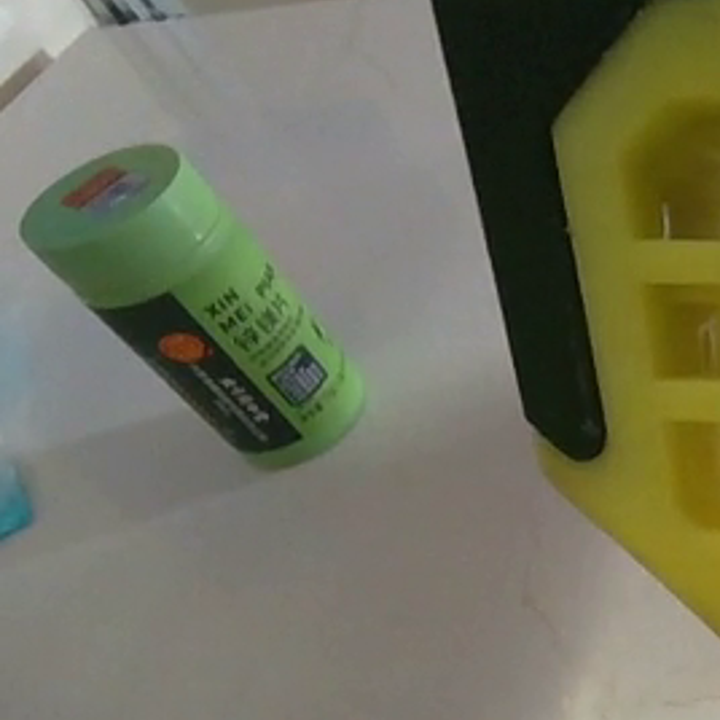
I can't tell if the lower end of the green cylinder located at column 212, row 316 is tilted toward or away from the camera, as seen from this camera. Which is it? Away
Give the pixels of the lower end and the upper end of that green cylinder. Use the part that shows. column 328, row 448 and column 79, row 166
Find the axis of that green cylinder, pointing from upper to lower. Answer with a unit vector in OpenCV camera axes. [0.48, 0.68, 0.55]
